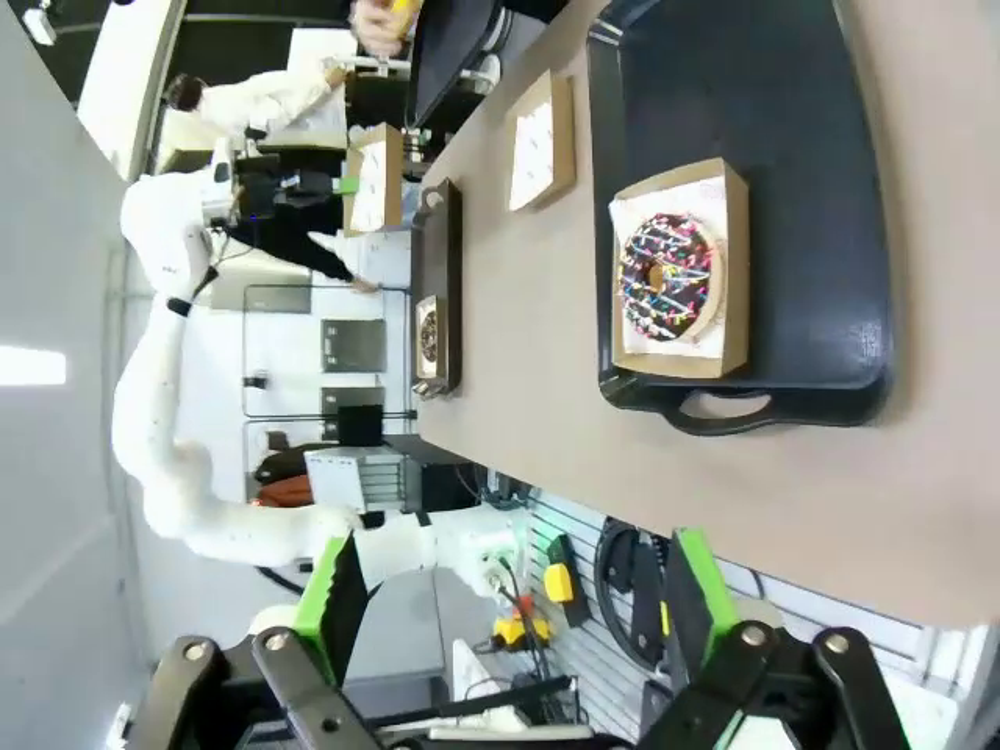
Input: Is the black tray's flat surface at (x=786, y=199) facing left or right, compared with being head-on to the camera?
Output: Left
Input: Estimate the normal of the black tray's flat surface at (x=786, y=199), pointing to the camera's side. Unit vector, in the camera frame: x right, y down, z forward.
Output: x=-0.92, y=0.00, z=-0.39
